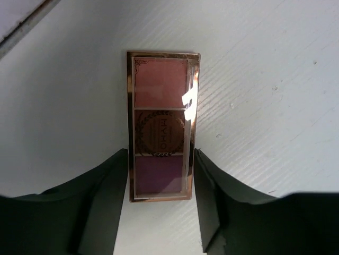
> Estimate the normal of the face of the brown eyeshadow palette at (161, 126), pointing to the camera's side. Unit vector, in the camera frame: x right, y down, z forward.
x=0.14, y=0.24, z=-0.96
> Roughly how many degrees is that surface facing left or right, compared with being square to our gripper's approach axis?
10° right
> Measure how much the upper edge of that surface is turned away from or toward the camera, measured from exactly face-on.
14° toward
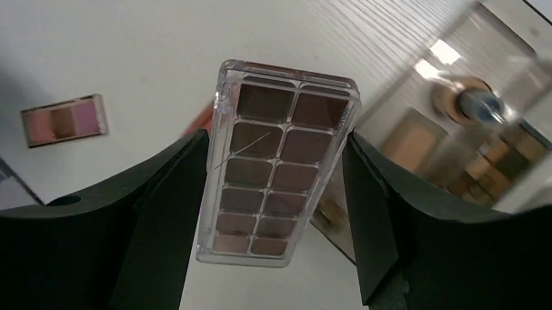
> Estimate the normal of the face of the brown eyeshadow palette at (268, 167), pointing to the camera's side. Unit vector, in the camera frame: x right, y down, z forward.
x=-0.04, y=0.67, z=-0.74
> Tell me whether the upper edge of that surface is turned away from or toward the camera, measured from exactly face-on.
toward
